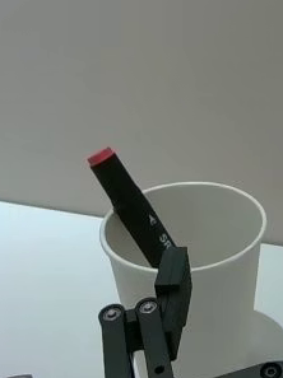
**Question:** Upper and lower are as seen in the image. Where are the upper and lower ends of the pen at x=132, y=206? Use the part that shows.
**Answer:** x=97, y=152 and x=166, y=261

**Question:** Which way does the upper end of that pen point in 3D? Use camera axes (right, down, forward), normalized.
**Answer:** [-0.52, -0.83, -0.19]

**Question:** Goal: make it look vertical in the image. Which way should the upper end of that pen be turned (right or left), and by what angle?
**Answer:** turn it right by 32°

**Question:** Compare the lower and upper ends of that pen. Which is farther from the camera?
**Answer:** lower

